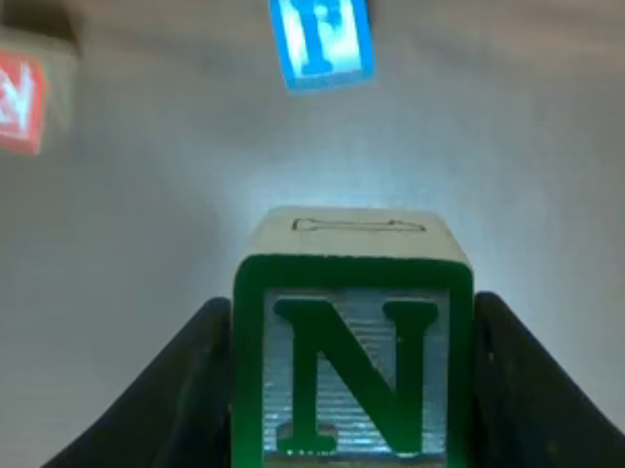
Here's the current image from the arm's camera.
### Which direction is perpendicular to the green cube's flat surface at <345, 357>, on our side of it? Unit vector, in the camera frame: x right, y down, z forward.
(-0.04, 0.25, -0.97)

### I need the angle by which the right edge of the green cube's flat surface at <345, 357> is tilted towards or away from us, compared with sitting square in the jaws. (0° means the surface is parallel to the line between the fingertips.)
0°

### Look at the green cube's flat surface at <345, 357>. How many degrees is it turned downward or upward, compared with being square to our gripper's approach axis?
up by 23°

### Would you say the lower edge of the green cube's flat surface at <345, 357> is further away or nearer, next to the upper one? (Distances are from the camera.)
further away

